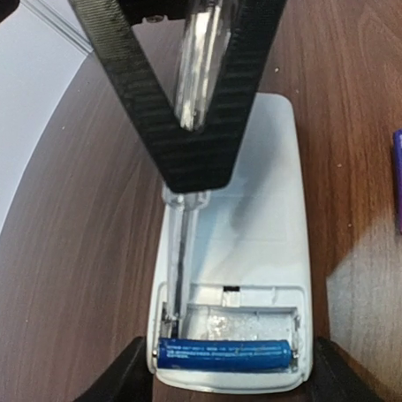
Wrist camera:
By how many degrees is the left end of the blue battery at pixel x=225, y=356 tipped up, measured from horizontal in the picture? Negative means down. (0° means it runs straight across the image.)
1
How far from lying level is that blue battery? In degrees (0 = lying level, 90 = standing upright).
40 degrees.
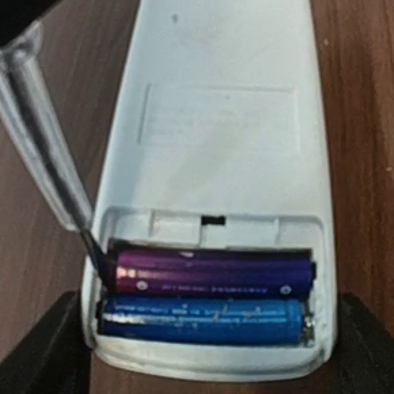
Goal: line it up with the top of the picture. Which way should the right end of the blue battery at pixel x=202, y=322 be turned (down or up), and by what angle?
Turn it 1 degree up.
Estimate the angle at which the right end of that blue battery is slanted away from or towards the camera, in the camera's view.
1 degree towards.
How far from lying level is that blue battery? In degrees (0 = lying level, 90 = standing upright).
38 degrees.
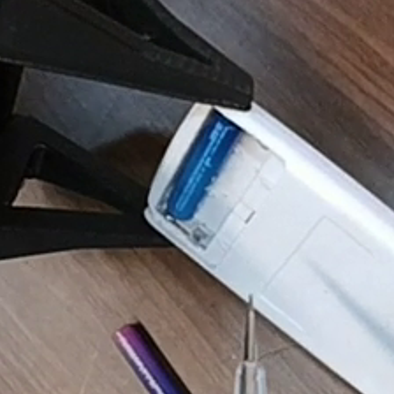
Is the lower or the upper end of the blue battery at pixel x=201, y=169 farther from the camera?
Lower.
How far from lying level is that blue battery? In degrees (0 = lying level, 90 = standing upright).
38 degrees.
